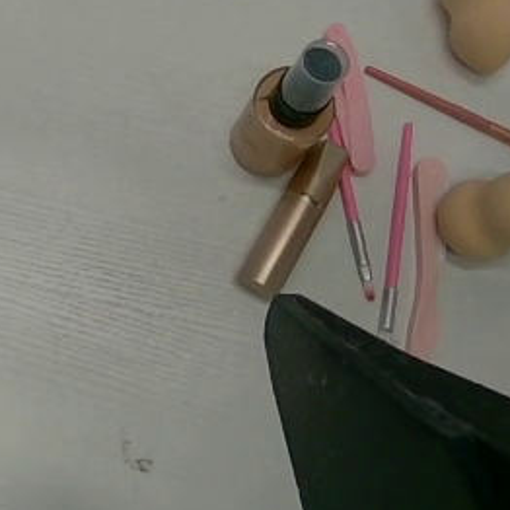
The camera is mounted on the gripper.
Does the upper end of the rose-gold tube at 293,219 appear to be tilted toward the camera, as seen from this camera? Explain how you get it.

Ends: upper 334,143; lower 253,292
Axis, lower to upper (right, down, forward): (0.46, -0.85, 0.24)
Result: No.

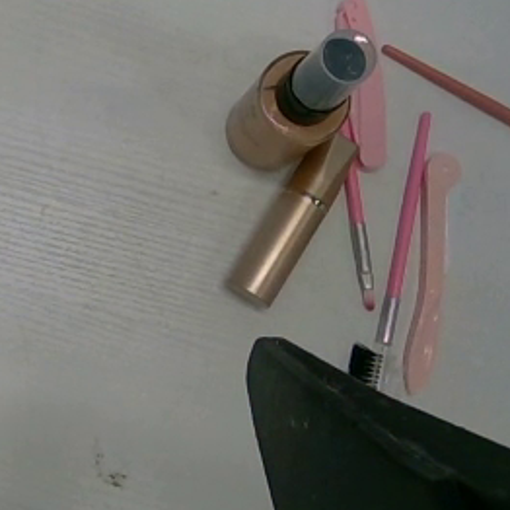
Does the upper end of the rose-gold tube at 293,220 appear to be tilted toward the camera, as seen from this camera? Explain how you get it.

Ends: upper 345,137; lower 244,298
Axis, lower to upper (right, down, forward): (0.51, -0.84, 0.19)
Result: No.

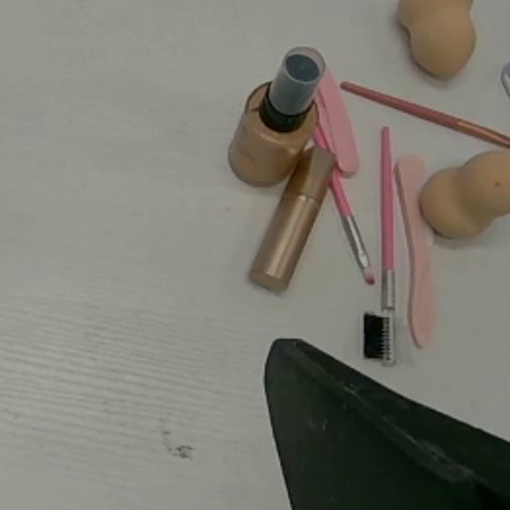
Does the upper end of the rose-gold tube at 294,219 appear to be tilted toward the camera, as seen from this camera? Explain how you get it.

Ends: upper 322,149; lower 265,287
Axis, lower to upper (right, down, forward): (0.36, -0.88, 0.33)
Result: No.

